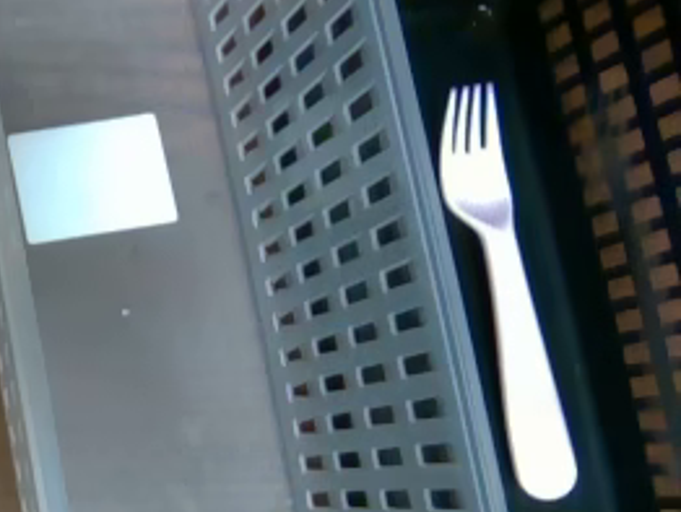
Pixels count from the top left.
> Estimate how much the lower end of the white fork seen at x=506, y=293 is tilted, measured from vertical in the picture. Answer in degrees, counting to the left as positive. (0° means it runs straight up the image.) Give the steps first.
Ends: lower x=557, y=499; upper x=455, y=89
Result: -14
